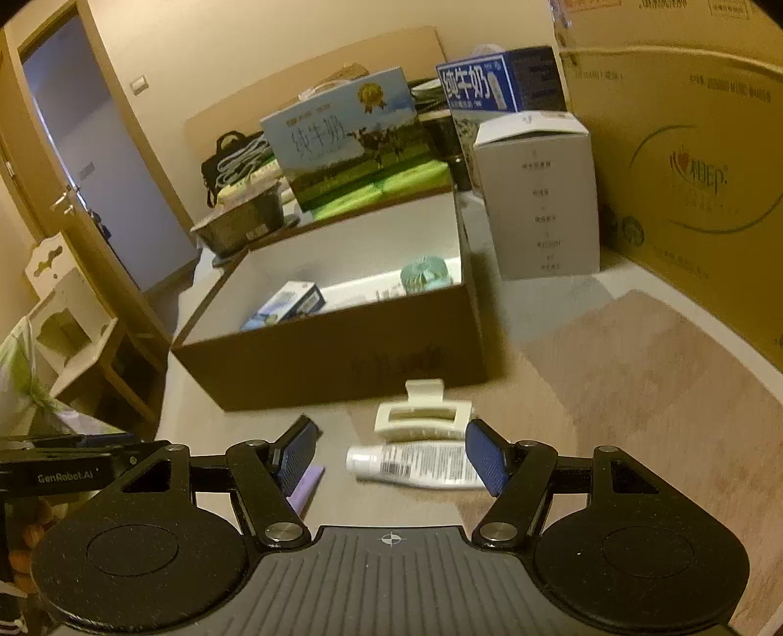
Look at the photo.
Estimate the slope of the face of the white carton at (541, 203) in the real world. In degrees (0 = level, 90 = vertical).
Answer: 90°.
